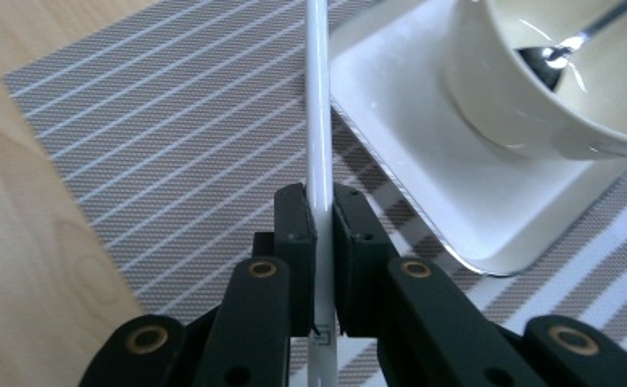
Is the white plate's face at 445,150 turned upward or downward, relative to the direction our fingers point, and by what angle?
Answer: 30 degrees up.
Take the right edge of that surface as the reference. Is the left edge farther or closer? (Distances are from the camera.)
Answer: Closer.
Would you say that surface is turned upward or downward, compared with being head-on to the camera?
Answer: Up.
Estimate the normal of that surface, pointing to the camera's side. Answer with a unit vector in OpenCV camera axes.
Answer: (0.19, -0.22, -0.96)
